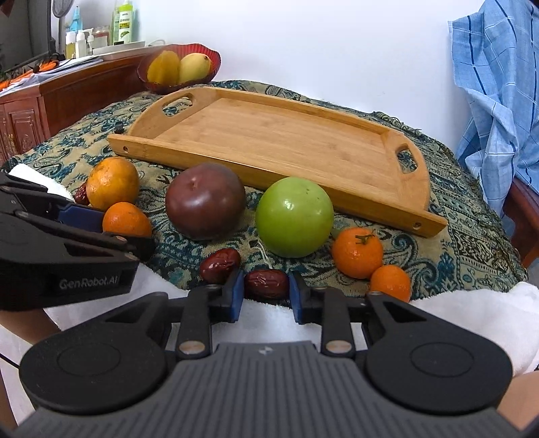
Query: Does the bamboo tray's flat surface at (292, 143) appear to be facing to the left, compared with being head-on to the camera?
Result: No
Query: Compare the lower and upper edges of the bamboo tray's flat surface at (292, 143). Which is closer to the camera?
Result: The lower edge
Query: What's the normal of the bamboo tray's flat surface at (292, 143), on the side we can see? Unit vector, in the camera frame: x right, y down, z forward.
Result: [0.13, -0.73, -0.67]
